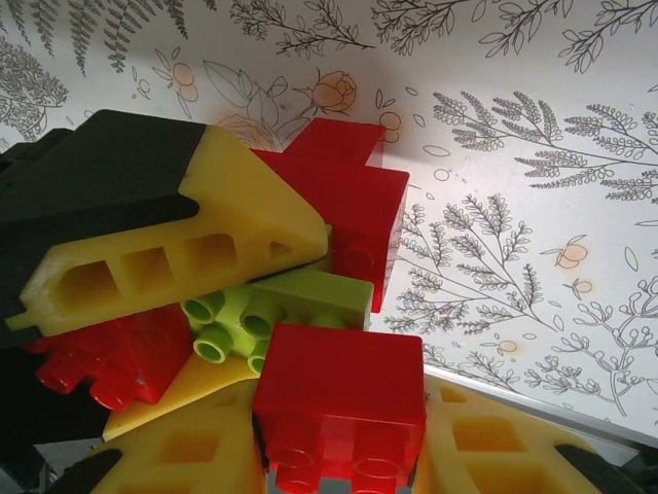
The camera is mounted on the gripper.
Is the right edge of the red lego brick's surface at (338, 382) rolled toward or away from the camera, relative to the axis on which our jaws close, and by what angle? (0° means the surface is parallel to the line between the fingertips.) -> away from the camera by 1 degree
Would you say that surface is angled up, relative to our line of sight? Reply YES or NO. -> YES
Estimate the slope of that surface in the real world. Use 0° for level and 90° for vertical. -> 83 degrees
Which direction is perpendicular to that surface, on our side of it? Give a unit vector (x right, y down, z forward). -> x=-0.01, y=-0.71, z=-0.71
